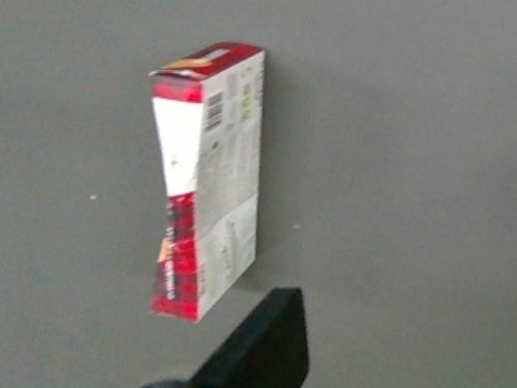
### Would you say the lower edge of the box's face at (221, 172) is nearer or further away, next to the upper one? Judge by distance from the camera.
further away

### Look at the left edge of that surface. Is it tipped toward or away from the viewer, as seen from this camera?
toward the viewer

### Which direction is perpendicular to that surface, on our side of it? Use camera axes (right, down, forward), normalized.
x=0.89, y=0.22, z=-0.40

